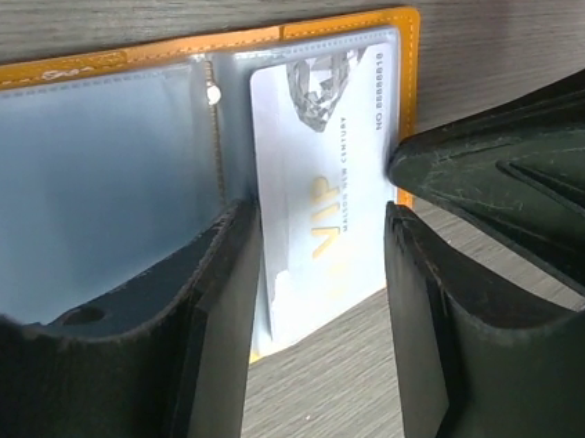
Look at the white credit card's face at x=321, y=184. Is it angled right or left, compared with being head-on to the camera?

Right.

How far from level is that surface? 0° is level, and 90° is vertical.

2 degrees.

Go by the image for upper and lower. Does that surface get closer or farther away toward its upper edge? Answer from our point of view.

Closer.

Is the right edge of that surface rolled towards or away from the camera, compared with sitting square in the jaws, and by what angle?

42 degrees away.

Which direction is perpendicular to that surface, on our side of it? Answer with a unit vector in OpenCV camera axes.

x=0.62, y=0.31, z=-0.72

